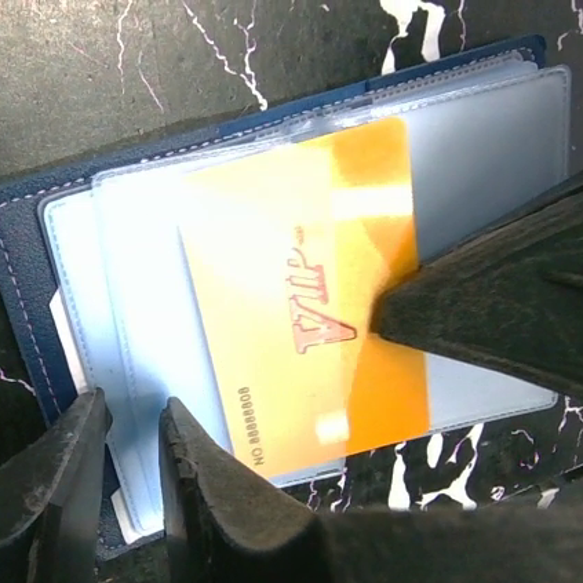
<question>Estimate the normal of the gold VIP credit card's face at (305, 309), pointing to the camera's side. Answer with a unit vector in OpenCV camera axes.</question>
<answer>(0.32, 0.25, -0.91)</answer>
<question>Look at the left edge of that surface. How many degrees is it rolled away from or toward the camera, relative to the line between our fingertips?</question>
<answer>Toward by 5 degrees</answer>
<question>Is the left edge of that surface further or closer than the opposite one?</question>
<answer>Closer</answer>
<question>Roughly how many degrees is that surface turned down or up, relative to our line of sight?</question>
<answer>Down by 17 degrees</answer>
